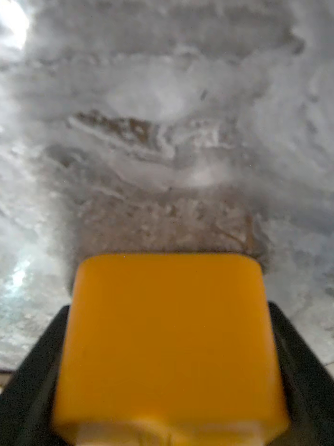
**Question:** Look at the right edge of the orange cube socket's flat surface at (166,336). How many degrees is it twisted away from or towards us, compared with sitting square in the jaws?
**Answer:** Away from us by 2 deg.

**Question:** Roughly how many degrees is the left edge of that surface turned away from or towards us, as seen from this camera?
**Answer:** Towards us by 1 deg.

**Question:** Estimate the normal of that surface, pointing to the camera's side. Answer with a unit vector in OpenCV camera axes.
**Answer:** x=0.02, y=-0.39, z=-0.92

